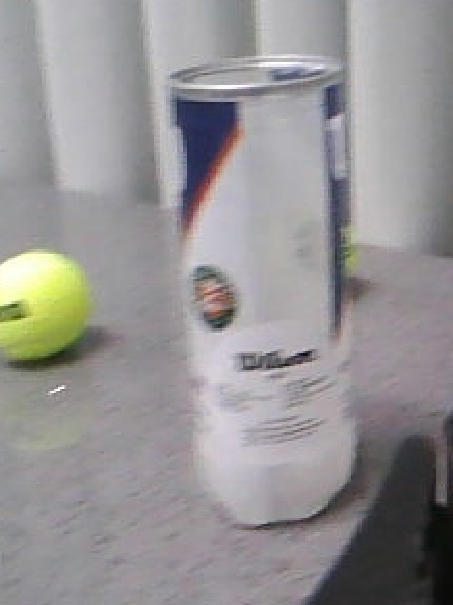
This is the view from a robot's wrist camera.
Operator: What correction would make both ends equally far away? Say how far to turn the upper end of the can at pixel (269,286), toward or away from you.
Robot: Turn it away from me by 23°.
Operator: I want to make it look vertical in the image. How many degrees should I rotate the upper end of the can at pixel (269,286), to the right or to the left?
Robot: 0°.
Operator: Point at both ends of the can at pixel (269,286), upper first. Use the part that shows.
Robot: (269,57) and (269,522)
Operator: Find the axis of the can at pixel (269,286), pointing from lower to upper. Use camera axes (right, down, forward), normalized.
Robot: (-0.02, -0.92, -0.39)
